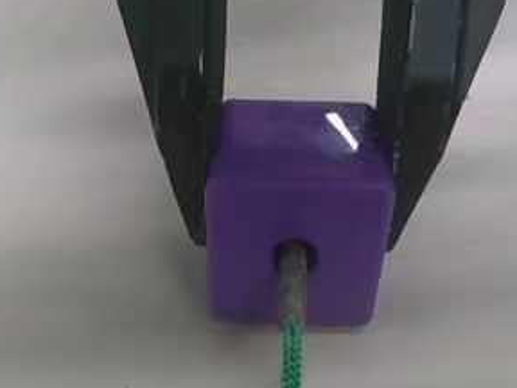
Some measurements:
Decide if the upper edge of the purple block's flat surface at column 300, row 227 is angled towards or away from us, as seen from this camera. towards
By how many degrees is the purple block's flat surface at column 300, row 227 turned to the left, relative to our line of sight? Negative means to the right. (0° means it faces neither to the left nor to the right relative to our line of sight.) -3
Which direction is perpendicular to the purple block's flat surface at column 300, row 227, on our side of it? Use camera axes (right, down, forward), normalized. x=-0.01, y=0.48, z=-0.88
